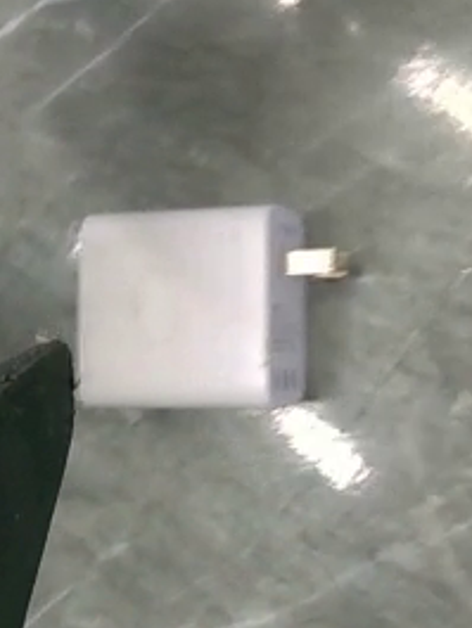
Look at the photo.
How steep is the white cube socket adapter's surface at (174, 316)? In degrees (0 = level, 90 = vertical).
1°.
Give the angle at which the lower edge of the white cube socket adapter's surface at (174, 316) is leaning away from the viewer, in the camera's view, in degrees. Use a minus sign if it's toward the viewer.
-3
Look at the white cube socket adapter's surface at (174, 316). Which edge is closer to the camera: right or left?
The right edge.
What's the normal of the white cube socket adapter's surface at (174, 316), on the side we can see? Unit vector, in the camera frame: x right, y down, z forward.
(-0.39, -0.04, -0.92)
